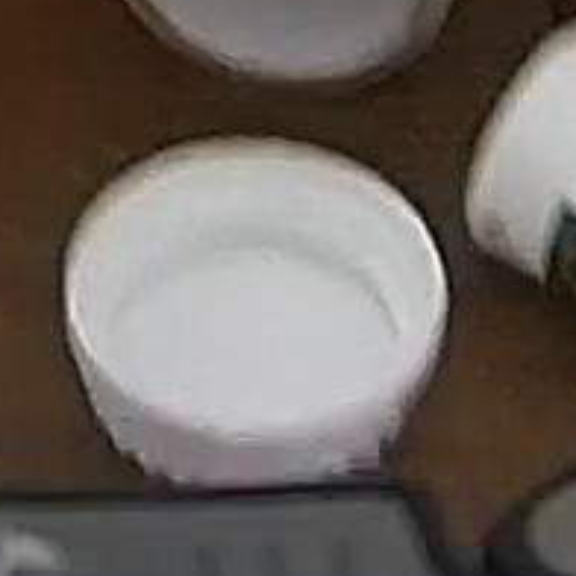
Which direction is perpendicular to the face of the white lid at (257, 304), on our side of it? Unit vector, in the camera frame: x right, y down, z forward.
x=0.02, y=-0.59, z=-0.81
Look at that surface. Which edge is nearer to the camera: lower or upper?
The lower edge
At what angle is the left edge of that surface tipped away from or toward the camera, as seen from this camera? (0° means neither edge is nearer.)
Toward the camera by 1°
